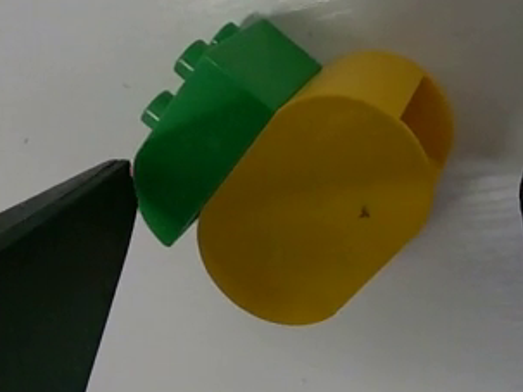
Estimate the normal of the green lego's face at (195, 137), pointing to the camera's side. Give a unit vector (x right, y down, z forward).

(-0.39, 0.42, -0.82)

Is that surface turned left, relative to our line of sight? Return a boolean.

true

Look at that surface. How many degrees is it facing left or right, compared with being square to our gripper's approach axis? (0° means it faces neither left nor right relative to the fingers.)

18 deg left

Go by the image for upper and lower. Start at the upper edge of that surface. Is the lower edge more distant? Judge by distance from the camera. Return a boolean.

true

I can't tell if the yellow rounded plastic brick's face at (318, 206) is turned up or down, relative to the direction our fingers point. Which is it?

up

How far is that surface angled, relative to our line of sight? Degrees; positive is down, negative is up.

30

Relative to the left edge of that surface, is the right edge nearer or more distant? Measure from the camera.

nearer

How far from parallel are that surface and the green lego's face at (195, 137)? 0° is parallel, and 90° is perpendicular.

3 deg

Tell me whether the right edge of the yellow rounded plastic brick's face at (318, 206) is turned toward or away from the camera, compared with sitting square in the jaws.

toward

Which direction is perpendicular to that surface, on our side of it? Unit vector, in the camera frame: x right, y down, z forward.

(-0.37, 0.47, -0.80)

